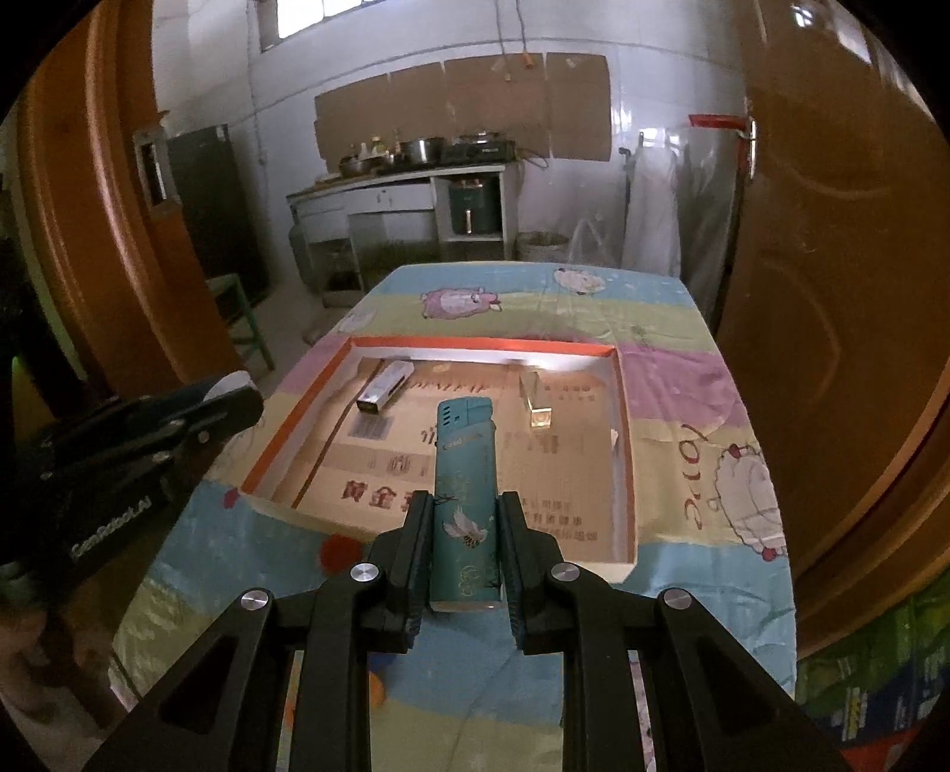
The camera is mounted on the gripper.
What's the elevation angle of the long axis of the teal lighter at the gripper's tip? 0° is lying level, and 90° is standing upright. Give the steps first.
Ends: lower column 466, row 609; upper column 464, row 396
Axis, upper to lower (right, down, forward): x=0.02, y=0.69, z=-0.72
Up: x=-0.08, y=-0.77, z=-0.63
Result: 5°
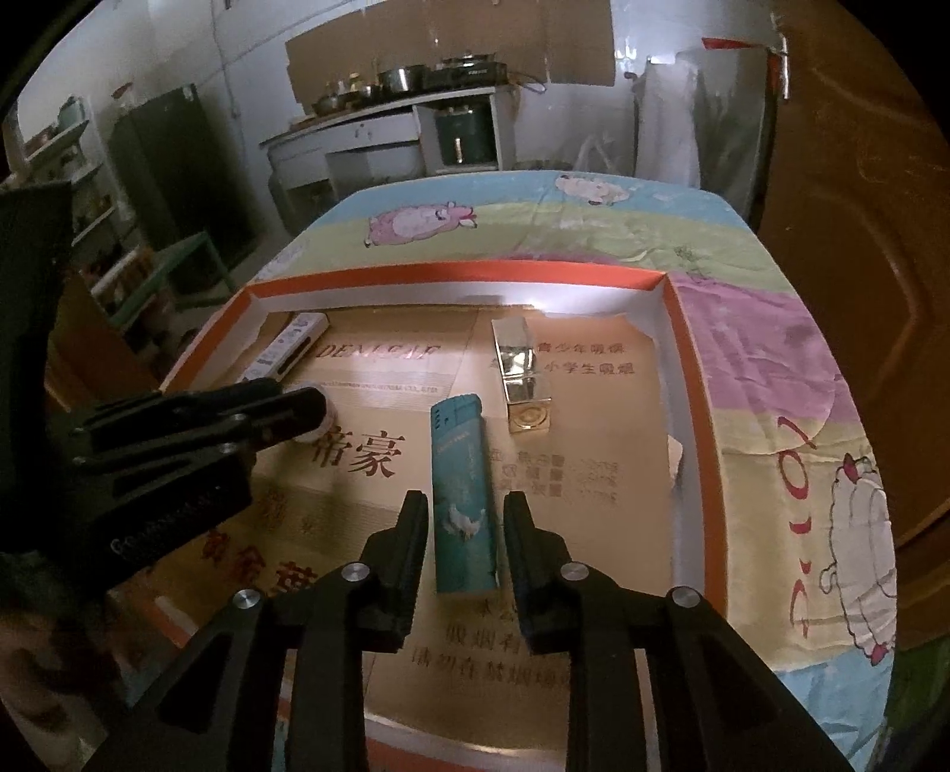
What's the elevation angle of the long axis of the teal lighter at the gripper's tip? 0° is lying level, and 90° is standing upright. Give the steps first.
Ends: lower column 468, row 595; upper column 457, row 394
Axis, upper to lower (right, down, forward): x=0.07, y=0.78, z=-0.62
Up: x=-0.12, y=-0.66, z=-0.74
Result: 4°
